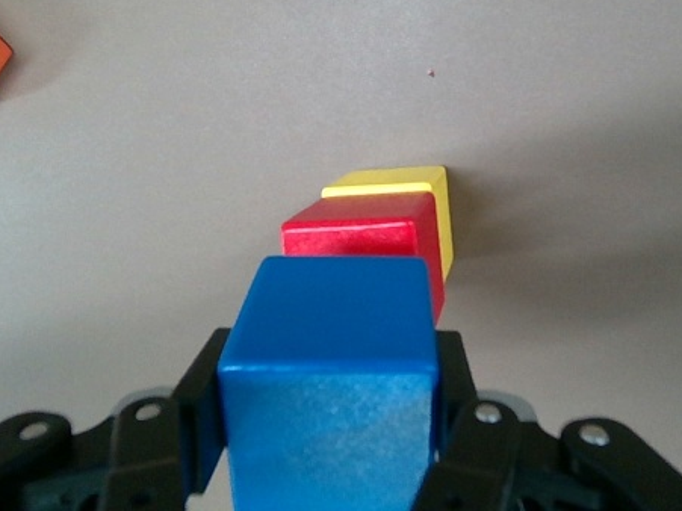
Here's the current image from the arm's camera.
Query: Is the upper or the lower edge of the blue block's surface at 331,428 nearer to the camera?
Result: The upper edge
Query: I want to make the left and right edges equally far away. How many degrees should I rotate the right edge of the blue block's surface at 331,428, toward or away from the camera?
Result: Turn it away from the camera by 6 deg
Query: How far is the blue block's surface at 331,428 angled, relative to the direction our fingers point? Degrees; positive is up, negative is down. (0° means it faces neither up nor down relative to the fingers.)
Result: -7
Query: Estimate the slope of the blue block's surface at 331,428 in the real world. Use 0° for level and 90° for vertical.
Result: 14 deg
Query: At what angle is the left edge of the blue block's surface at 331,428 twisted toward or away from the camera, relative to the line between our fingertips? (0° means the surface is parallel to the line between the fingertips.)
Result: Away from the camera by 1 deg
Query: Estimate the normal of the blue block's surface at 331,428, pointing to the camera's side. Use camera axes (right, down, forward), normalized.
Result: [-0.08, 0.40, -0.91]
